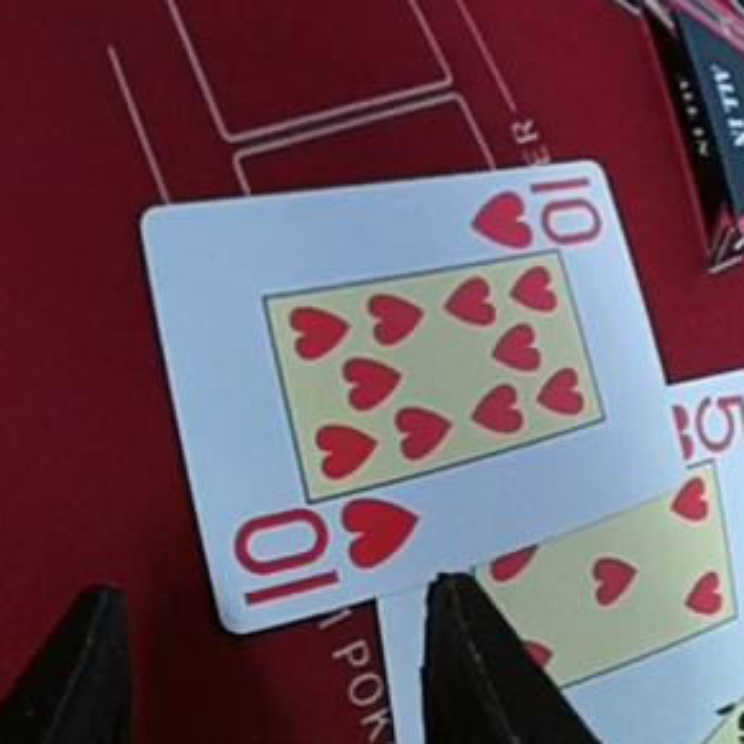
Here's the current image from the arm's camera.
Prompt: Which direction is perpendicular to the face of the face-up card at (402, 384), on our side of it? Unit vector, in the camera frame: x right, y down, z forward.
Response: (0.41, -0.16, -0.90)

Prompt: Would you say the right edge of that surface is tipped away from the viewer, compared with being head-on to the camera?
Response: Yes.

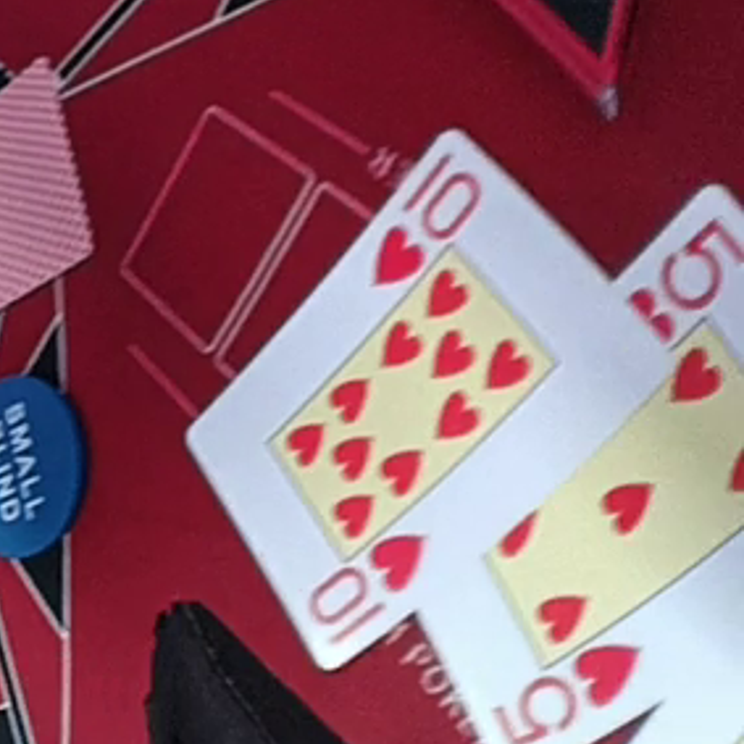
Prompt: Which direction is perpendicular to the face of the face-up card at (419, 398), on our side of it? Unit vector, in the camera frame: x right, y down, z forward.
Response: (-0.44, -0.04, -0.90)

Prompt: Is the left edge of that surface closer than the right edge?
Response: No.

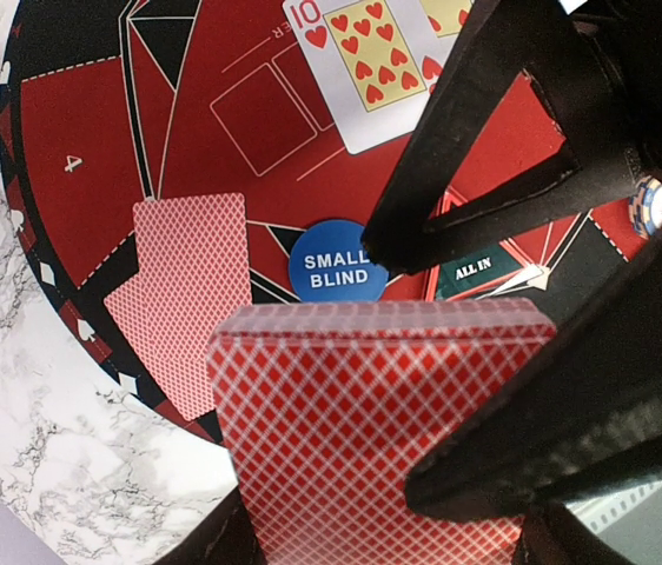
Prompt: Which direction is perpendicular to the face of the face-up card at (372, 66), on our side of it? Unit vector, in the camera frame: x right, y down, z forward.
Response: (-0.05, 0.25, -0.97)

